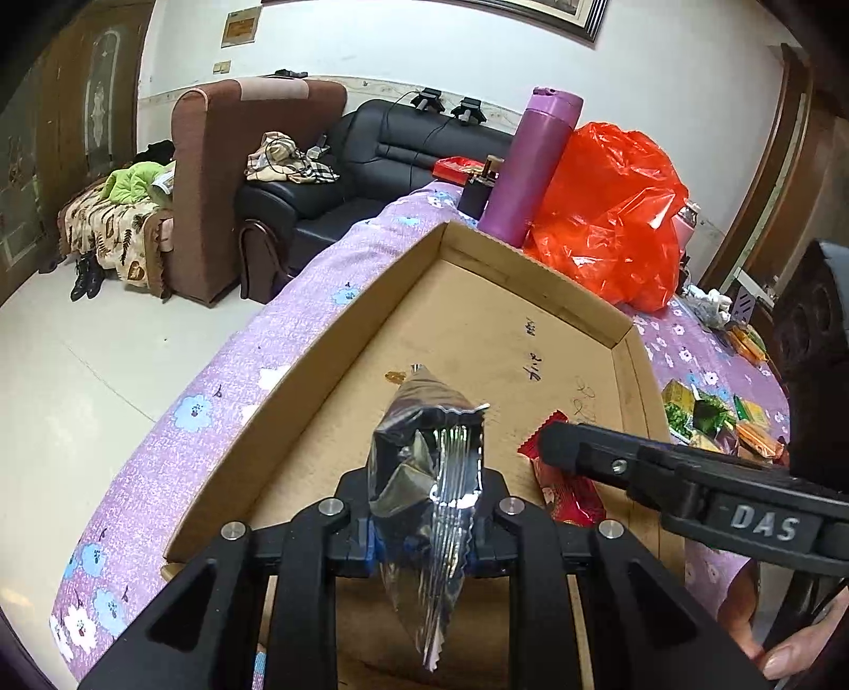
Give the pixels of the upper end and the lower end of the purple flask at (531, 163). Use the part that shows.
(563, 89) and (498, 239)
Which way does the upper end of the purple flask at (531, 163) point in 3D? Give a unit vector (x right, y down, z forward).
[0.32, -0.78, -0.53]
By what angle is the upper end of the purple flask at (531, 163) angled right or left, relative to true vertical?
1 deg right
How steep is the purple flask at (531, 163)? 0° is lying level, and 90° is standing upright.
80 deg
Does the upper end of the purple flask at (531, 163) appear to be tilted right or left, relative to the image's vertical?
right
